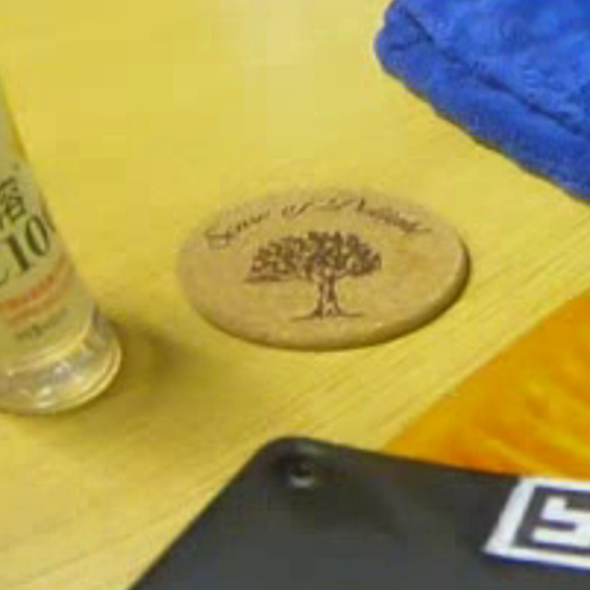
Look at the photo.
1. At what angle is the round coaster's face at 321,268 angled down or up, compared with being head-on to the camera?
53 degrees up
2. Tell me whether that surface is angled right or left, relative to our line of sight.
Left
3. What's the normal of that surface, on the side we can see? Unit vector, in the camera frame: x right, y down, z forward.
(-0.18, -0.77, -0.61)
